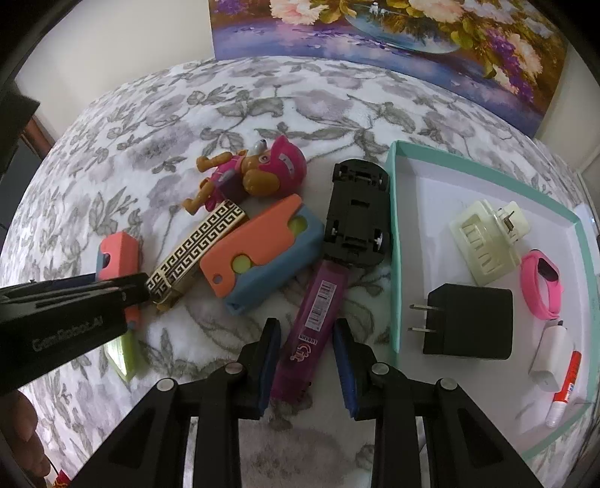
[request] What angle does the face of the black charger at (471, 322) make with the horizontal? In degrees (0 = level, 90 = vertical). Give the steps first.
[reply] Normal (right, down, forward): [-0.15, -0.43, -0.89]
Up: [-0.04, -0.41, -0.91]
Result: 7 degrees
